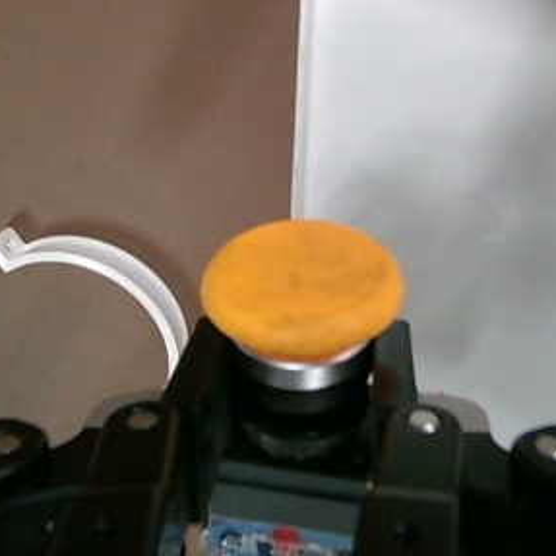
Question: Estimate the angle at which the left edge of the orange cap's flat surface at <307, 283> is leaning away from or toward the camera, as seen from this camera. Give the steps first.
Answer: Normal (right, down, forward): x=0.02, y=-0.76, z=-0.65
Result: Toward by 3°.

